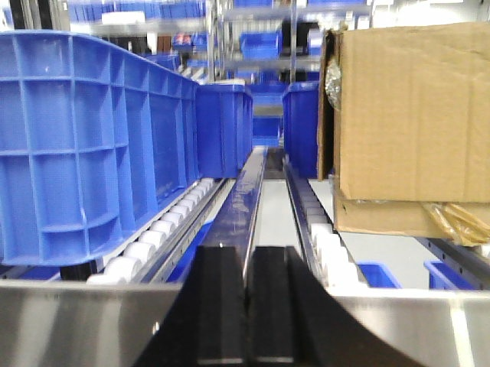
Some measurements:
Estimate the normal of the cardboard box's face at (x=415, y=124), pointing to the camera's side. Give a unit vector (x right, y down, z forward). (-0.17, 0.14, -0.98)
